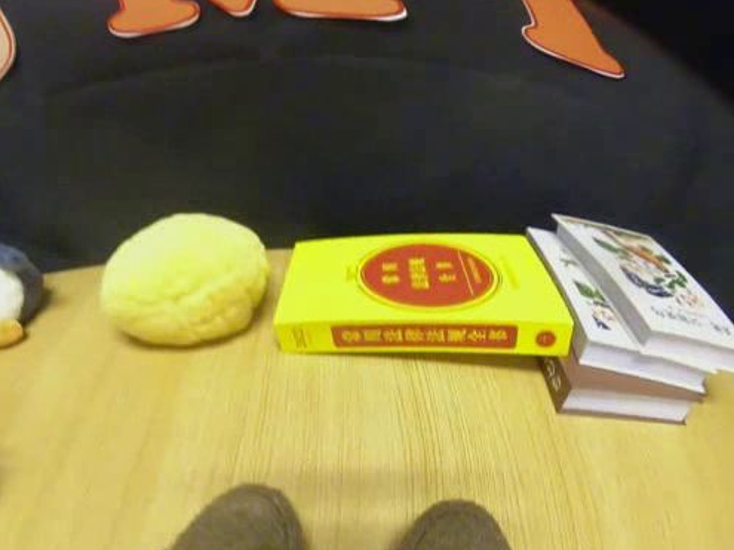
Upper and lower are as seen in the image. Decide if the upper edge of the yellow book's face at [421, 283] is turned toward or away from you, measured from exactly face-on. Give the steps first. Normal (right, down, forward): x=-0.12, y=-0.86, z=-0.50
Result: Away.
